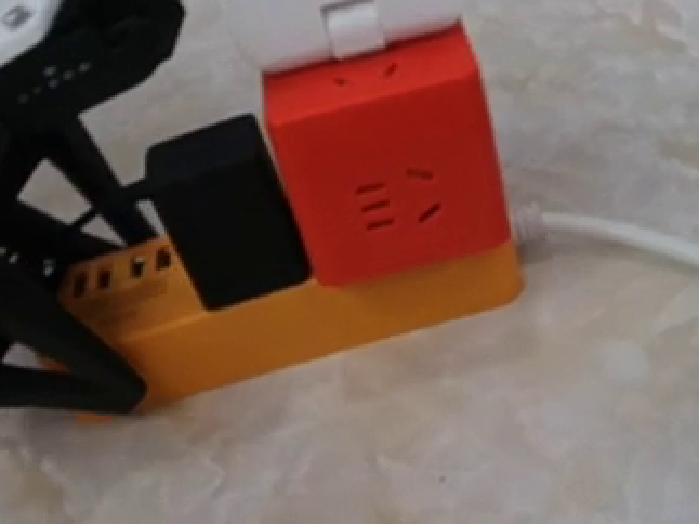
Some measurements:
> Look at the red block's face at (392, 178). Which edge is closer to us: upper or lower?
Upper
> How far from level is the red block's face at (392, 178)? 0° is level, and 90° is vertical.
89 degrees
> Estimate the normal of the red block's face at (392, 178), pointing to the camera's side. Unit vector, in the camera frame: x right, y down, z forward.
x=0.04, y=0.61, z=-0.79
